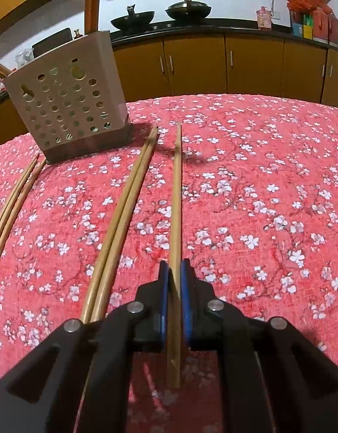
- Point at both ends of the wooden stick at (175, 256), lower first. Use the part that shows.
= (173, 387) and (178, 123)
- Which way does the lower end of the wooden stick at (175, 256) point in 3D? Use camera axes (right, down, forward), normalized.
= x=-0.04, y=0.78, z=-0.63
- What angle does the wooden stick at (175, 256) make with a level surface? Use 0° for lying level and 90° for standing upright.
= 1 deg.
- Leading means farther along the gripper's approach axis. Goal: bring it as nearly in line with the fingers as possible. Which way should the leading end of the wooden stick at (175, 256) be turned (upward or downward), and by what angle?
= Turn it downward by 36 deg.
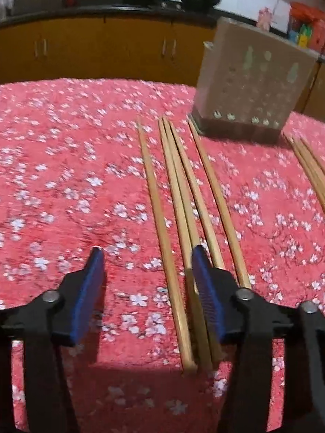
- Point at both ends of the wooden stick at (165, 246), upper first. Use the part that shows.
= (138, 118) and (190, 372)
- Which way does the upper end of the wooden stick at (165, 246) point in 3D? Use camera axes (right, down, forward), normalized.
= x=-0.18, y=-0.80, z=0.58
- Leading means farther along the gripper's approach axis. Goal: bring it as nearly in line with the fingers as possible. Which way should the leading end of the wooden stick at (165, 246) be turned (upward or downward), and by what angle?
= Turn it downward by 33 deg.
